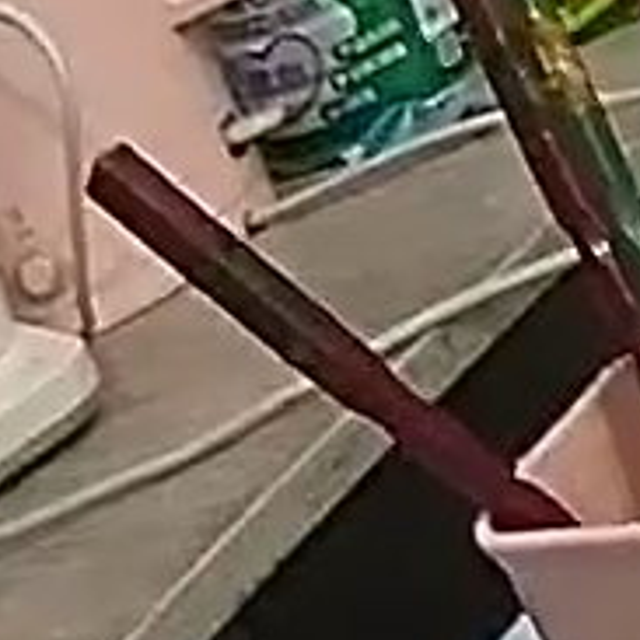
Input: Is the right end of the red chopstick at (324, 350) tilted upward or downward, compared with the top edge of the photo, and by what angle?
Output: down by 39 degrees
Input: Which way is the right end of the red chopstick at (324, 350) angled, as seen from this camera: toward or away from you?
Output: away
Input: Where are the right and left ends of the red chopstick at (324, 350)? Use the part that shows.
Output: (560, 538) and (96, 159)
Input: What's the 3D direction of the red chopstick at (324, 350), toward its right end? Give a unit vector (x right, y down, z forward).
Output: x=0.78, y=0.61, z=0.16
